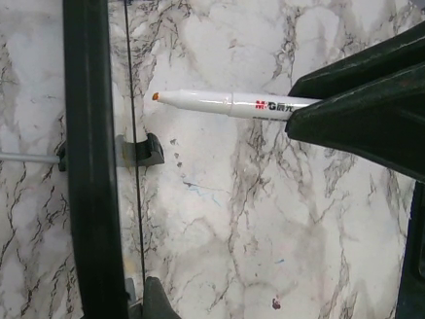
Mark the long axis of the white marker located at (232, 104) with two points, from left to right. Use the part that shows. (153, 97) and (316, 111)
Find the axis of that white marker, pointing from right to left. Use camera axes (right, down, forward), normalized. [-0.99, -0.10, -0.10]
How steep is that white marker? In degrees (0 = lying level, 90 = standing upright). 24°
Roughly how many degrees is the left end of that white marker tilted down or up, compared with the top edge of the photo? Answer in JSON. {"direction": "up", "degrees": 5}
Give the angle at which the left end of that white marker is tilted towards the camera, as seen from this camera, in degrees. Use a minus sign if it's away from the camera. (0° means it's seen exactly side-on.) 8
